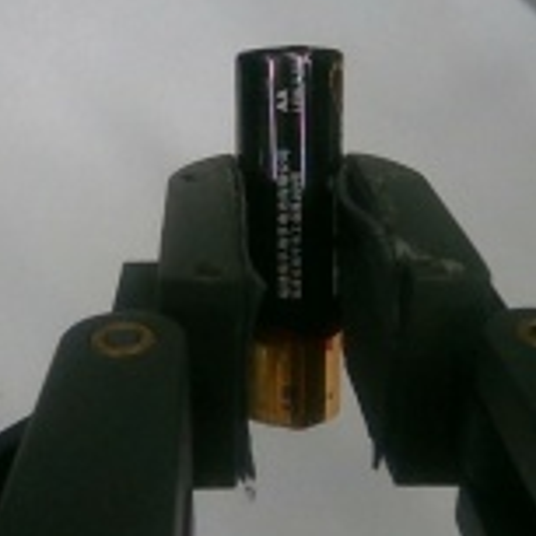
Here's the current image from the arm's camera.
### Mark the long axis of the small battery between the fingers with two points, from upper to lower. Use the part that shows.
(284, 48) and (303, 425)

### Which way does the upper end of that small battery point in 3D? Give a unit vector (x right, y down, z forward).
[-0.06, -0.95, -0.30]

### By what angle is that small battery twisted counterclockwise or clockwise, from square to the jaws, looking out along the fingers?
counterclockwise by 4 degrees

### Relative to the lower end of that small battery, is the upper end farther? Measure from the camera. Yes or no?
no

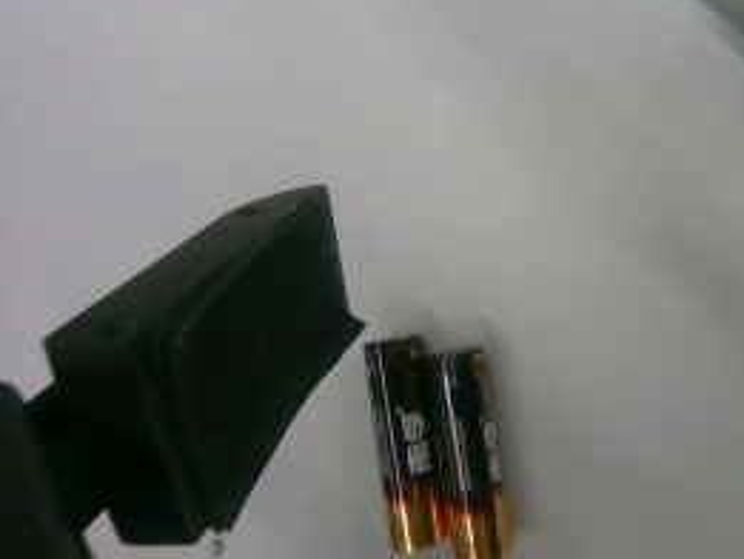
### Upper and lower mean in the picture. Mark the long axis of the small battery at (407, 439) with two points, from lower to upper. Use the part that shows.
(421, 549) and (394, 338)

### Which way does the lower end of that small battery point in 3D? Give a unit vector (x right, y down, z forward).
[0.13, 0.99, -0.04]

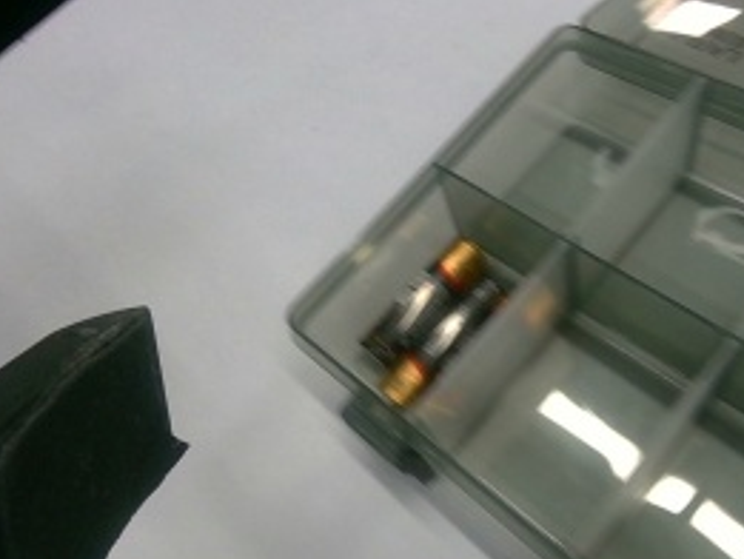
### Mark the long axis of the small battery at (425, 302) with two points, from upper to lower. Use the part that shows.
(478, 247) and (373, 356)

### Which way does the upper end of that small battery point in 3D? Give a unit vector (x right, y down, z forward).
[0.70, -0.71, 0.10]

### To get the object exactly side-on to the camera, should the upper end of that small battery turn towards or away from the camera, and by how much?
turn it towards the camera by 8 degrees

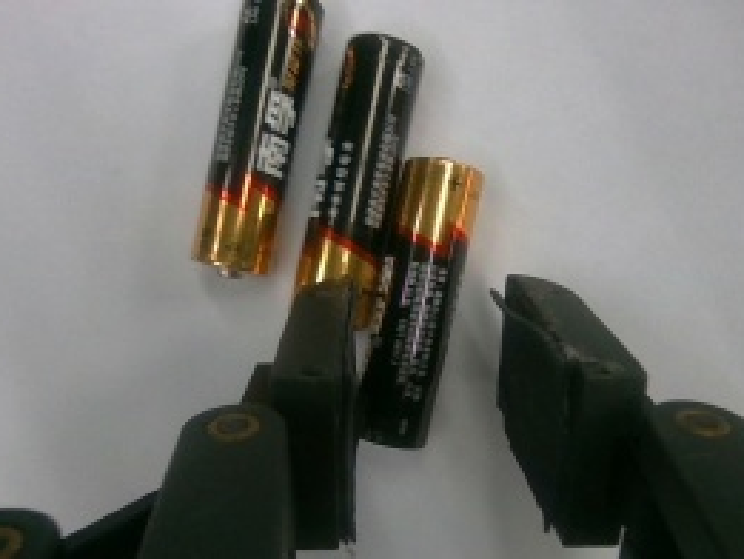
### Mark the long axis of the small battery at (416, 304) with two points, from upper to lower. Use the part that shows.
(444, 158) and (389, 445)

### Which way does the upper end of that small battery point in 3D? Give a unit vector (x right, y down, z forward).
[0.18, -0.98, 0.02]

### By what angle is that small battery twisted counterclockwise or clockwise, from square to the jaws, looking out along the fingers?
clockwise by 11 degrees

